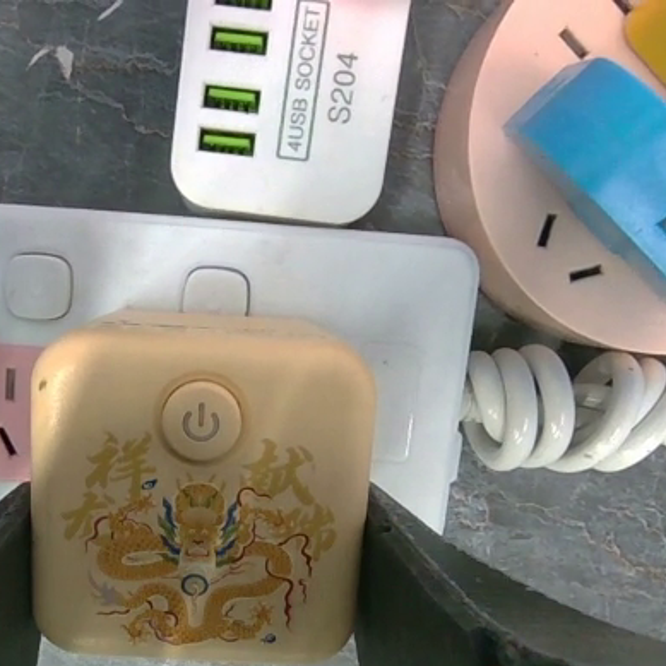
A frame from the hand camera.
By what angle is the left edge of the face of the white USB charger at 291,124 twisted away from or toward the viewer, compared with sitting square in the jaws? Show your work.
Normal (right, down, forward): [0.12, 0.08, -0.99]
Line between the fingertips: [0.99, 0.01, 0.17]
Result: 3° away from the viewer
